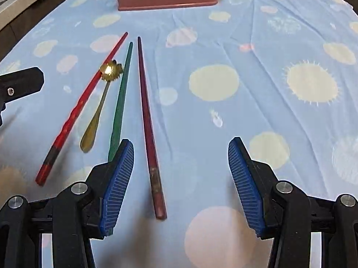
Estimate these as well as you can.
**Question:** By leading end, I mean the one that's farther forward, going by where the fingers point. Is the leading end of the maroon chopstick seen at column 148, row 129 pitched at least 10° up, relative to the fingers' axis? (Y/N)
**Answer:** Y

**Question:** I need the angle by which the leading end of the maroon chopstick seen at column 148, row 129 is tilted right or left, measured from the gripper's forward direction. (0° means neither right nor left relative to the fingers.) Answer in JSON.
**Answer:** {"direction": "left", "degrees": 12}

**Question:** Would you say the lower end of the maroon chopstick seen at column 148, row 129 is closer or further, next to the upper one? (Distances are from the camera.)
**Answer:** Closer.

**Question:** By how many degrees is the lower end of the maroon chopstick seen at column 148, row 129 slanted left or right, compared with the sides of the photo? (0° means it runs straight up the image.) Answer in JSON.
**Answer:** {"direction": "right", "degrees": 7}

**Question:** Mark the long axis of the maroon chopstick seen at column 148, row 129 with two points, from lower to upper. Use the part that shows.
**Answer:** column 161, row 219 and column 138, row 37

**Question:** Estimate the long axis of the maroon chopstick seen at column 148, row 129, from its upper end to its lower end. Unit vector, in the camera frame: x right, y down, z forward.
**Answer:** (0.18, 0.79, -0.58)

